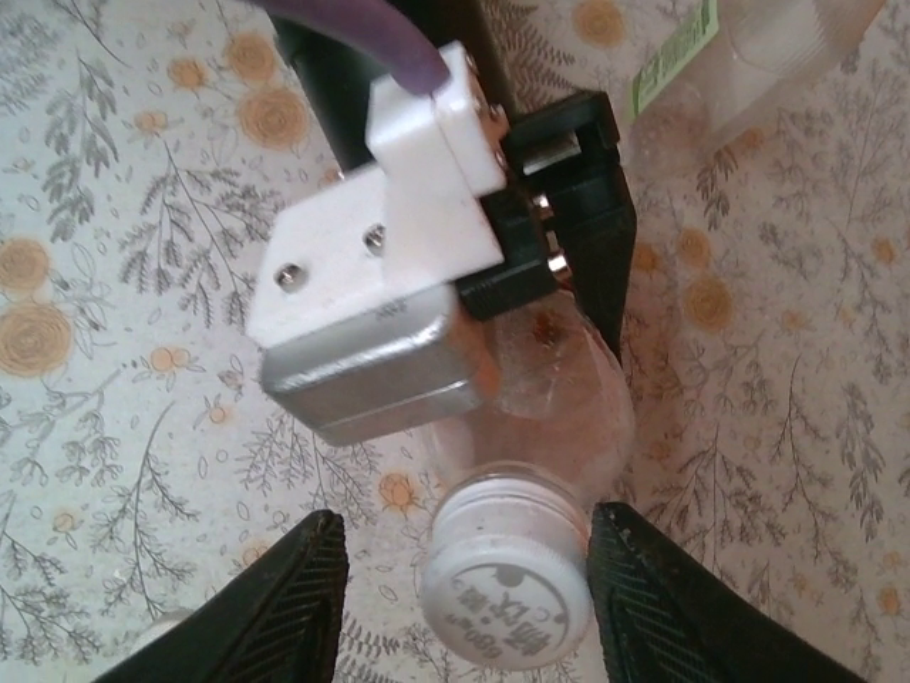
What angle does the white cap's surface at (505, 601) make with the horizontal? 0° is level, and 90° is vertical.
35 degrees
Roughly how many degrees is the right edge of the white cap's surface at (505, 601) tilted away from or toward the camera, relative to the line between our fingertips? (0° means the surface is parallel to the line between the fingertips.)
6 degrees toward the camera
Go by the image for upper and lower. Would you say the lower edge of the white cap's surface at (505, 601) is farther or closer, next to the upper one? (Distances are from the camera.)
Farther
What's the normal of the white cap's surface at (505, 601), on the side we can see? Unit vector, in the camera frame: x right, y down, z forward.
x=-0.12, y=0.34, z=-0.93
